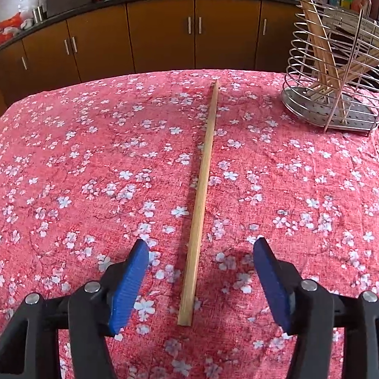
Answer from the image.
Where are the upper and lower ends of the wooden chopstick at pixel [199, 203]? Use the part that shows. [216, 79] and [183, 326]
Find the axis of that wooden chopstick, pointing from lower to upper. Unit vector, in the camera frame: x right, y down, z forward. x=0.14, y=-0.79, z=0.60
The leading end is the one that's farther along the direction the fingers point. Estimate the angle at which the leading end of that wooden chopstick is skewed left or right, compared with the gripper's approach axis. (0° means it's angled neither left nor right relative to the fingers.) 8 degrees right
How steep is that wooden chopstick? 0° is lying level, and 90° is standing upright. 0 degrees
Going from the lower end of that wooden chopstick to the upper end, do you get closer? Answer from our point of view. no
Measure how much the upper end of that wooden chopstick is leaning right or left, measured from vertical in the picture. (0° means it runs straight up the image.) 8 degrees right
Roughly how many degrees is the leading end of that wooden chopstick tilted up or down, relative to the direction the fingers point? 37 degrees up
